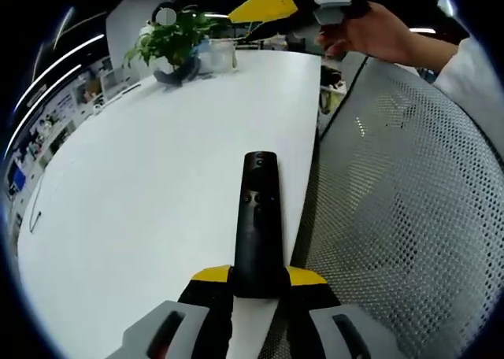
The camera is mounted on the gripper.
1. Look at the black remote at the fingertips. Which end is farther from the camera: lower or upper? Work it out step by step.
Ends: upper <261, 151>; lower <256, 298>
Axis, lower to upper (right, down, forward): x=0.06, y=-0.79, z=0.60
Result: upper
